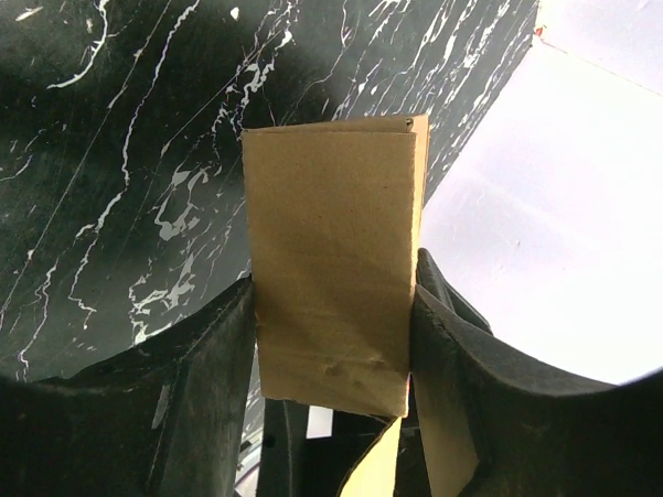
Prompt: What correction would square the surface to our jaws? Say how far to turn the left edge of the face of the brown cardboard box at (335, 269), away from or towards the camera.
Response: Turn it 11° towards the camera

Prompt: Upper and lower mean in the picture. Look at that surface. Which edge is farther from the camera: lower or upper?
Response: Lower

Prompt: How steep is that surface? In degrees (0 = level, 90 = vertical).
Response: 73°

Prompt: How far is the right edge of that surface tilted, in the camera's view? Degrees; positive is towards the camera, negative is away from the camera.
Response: 12

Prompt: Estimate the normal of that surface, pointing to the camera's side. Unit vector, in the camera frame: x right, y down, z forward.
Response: (-0.21, 0.31, -0.93)

